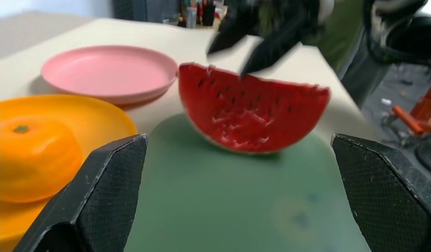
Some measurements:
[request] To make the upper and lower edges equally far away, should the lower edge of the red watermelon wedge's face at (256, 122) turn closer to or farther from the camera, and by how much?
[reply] turn it closer to the camera by 12°
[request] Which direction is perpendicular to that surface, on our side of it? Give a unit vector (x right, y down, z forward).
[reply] x=-0.18, y=0.22, z=-0.96
